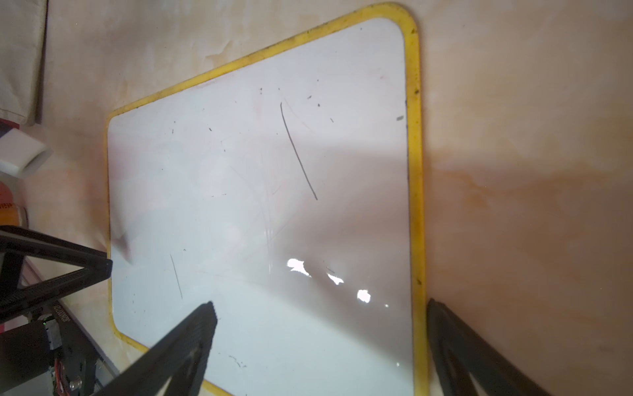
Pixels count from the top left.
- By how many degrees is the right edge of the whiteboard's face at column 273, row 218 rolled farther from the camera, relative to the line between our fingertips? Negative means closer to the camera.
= -26
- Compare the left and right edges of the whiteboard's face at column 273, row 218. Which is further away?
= left
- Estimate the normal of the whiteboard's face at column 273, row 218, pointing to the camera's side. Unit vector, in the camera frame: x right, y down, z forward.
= x=-0.44, y=0.05, z=-0.90
